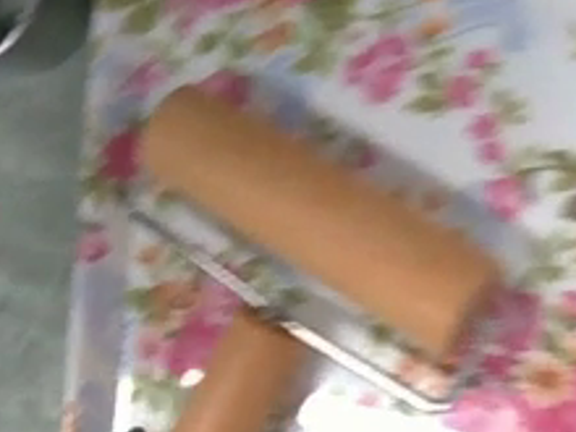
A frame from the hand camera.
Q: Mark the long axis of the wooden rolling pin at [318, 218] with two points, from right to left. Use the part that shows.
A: [482, 314] and [149, 118]
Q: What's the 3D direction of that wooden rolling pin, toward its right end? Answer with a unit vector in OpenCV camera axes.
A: [0.80, 0.47, -0.36]
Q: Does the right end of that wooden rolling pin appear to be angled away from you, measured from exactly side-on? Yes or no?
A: No
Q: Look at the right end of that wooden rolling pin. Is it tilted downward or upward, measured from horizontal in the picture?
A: Downward
